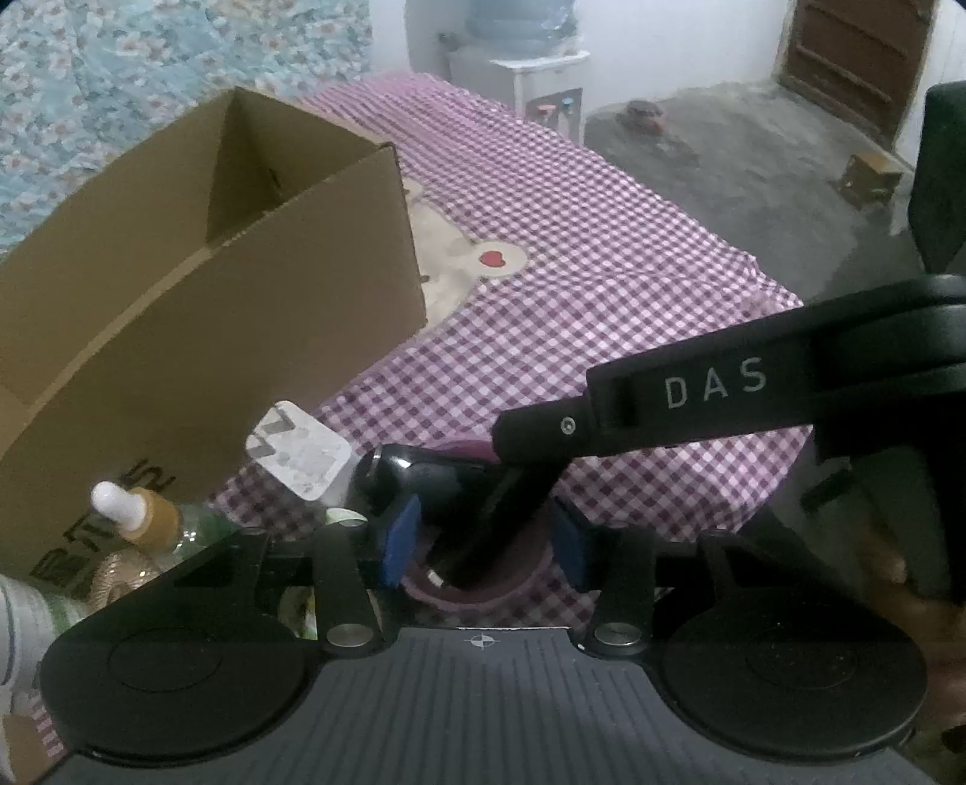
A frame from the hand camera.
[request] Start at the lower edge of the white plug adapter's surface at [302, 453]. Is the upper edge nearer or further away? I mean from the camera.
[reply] Further away.
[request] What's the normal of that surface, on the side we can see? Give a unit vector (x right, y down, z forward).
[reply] x=0.00, y=-0.48, z=-0.88
